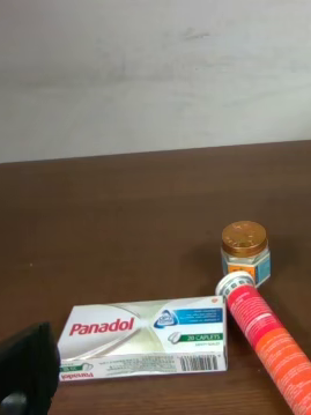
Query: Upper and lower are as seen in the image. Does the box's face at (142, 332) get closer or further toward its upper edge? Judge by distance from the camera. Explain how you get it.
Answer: Normal (right, down, forward): (-0.19, -0.82, -0.53)
Result: Further.
